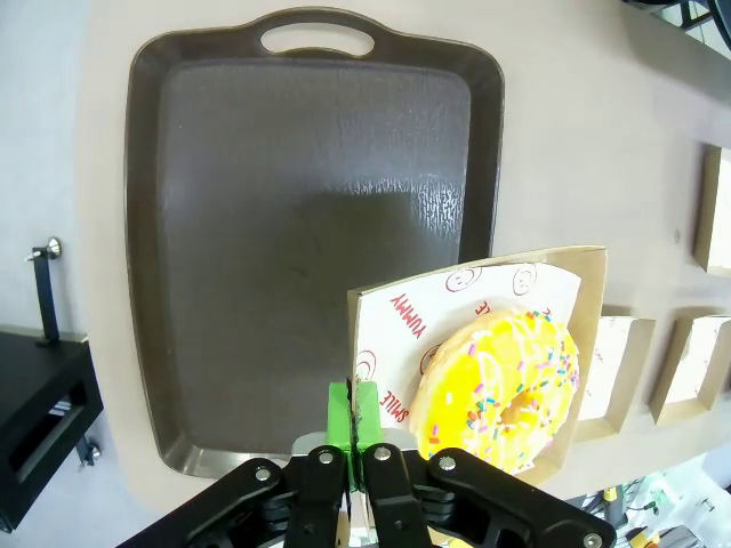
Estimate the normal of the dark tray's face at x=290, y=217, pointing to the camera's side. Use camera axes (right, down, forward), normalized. x=0.11, y=0.25, z=-0.96
